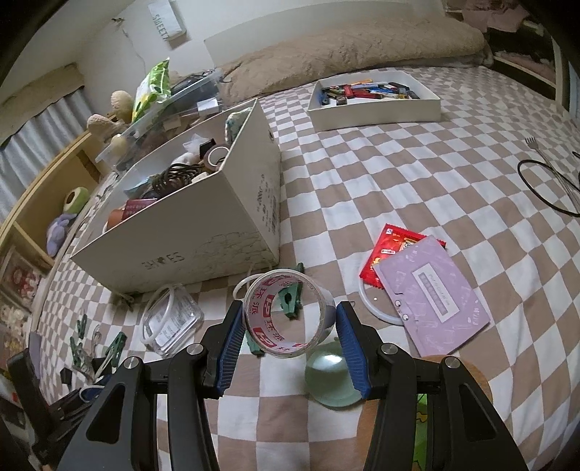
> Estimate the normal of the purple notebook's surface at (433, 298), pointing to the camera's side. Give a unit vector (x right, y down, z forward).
x=-0.32, y=-0.58, z=-0.75
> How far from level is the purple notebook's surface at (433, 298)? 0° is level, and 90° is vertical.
5 degrees
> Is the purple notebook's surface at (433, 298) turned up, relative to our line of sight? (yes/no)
Yes
